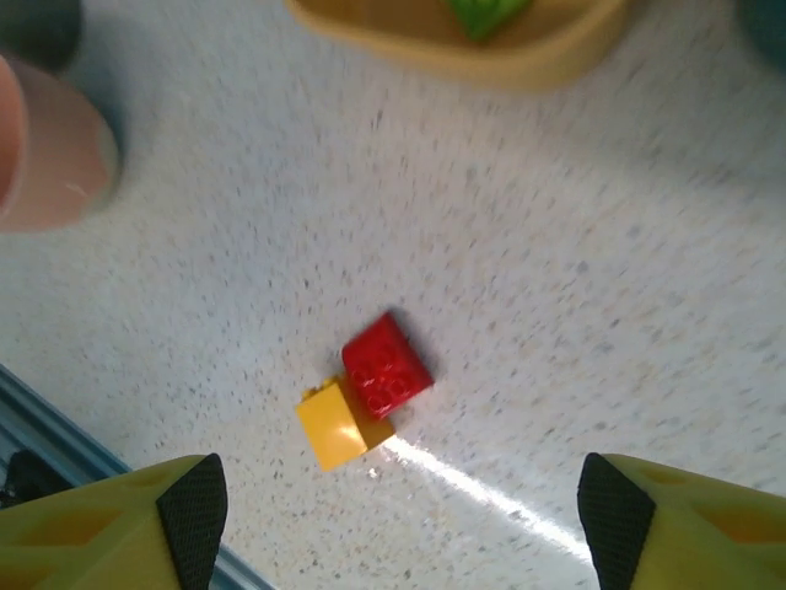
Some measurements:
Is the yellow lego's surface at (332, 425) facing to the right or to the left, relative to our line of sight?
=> left
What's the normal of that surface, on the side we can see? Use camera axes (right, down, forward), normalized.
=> [-0.43, 0.01, -0.90]
